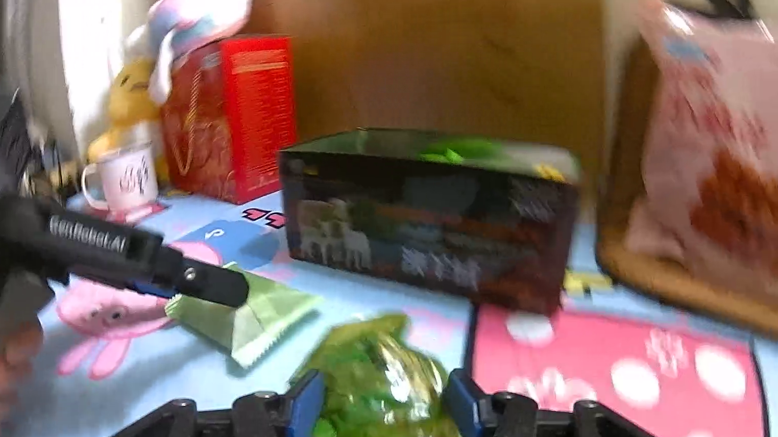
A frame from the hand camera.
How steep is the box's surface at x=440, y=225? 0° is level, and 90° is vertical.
86°
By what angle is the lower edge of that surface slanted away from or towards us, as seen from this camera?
away from us by 18°
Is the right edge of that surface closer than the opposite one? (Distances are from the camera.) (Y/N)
Y
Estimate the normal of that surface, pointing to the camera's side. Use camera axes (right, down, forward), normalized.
x=-0.45, y=0.28, z=-0.85
